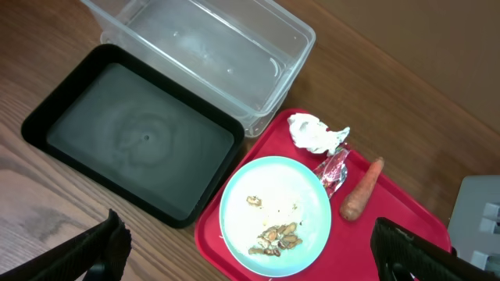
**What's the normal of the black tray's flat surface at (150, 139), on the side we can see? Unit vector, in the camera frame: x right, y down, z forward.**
(0.20, -0.25, -0.95)

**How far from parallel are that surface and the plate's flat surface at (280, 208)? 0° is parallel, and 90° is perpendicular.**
1°

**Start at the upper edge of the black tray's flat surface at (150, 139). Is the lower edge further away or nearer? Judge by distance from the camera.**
nearer

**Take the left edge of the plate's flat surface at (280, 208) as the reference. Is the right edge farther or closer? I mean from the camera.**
farther

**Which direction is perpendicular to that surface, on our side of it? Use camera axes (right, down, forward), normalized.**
(0.19, -0.24, -0.95)

